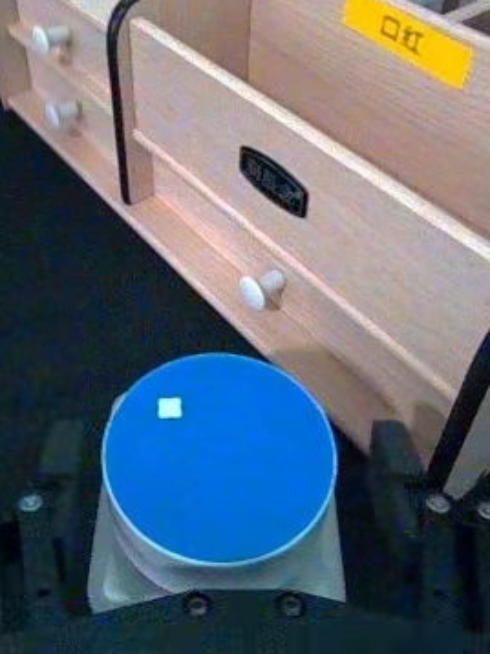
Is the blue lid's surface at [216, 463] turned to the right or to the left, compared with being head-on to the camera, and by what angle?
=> 0 degrees
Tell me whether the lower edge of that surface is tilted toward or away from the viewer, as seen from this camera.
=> toward
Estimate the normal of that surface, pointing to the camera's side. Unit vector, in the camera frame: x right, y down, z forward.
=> (0.03, -0.62, -0.78)
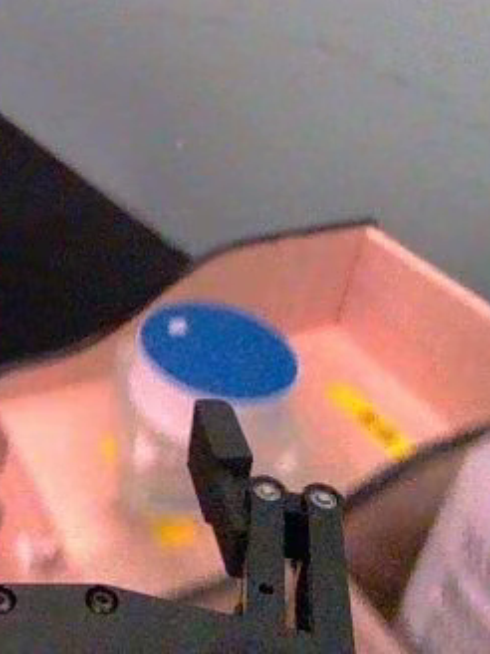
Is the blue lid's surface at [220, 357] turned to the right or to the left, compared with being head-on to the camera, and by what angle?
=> 9 degrees right
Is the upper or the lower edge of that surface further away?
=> upper
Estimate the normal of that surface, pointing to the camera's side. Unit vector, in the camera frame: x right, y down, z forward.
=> (0.11, -0.79, -0.60)
